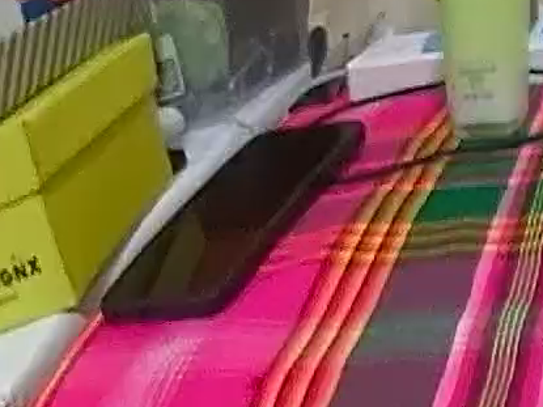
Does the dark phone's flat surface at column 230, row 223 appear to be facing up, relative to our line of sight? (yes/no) yes
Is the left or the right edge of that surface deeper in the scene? left
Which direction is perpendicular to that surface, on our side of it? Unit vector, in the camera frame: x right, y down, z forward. [-0.30, -0.87, -0.39]
